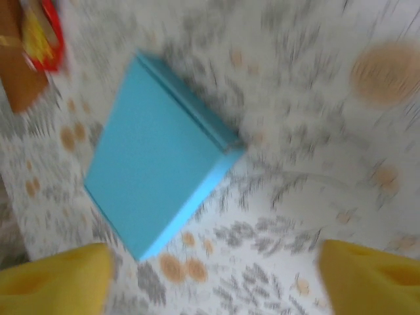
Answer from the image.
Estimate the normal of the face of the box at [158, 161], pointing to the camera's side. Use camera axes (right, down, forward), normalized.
[-0.55, 0.20, -0.81]
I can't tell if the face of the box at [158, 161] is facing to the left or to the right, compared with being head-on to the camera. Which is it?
Left.
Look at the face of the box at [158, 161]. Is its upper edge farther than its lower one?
No.
